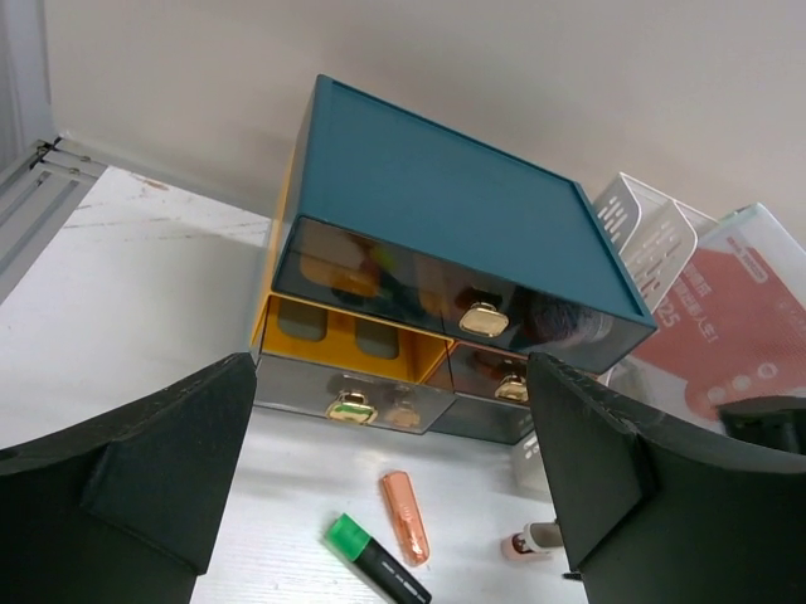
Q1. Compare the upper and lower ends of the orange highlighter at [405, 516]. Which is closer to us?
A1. the lower end

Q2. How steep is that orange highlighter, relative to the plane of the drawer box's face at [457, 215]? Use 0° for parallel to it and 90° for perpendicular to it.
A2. 3°

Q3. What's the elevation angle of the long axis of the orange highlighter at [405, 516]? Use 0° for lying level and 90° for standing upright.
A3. 4°

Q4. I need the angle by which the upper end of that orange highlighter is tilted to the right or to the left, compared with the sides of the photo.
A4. 17° to the left

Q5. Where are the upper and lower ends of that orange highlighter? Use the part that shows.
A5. [392, 472] and [420, 564]

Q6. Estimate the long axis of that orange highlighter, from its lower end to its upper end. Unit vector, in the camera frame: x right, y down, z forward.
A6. [-0.31, -0.80, 0.51]

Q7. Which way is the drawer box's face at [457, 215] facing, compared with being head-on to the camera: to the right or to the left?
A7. to the right

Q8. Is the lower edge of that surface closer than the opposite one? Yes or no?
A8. yes

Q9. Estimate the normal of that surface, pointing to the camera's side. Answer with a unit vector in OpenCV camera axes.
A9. [0.42, -0.64, -0.64]

